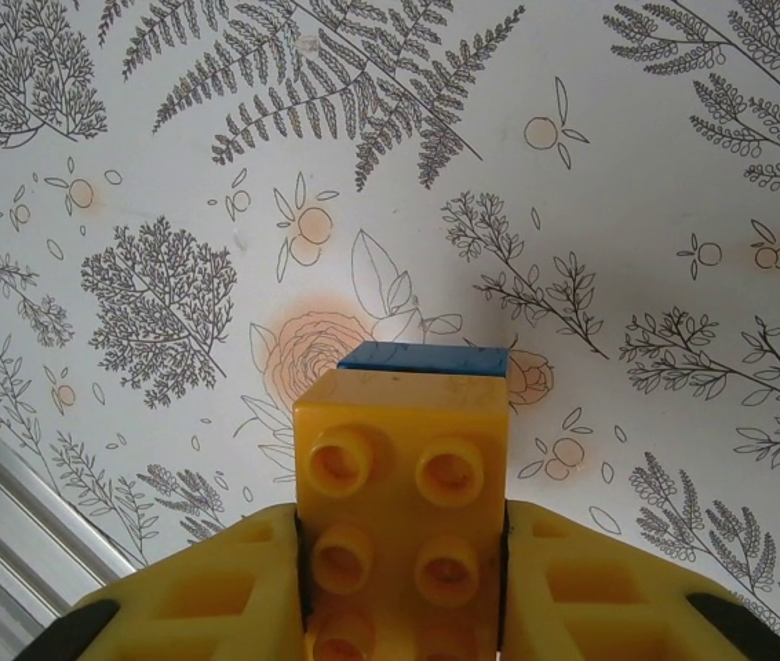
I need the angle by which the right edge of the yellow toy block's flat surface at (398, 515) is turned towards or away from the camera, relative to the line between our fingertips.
Towards by 8°.

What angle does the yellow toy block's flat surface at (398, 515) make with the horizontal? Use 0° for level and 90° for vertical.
7°.

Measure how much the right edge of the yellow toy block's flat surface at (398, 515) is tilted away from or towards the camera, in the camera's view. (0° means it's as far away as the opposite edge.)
Towards by 9°.

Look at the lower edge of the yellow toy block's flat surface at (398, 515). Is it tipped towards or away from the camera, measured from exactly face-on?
Away.

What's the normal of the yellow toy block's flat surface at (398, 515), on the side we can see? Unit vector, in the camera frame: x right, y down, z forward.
(-0.15, 0.12, -0.98)

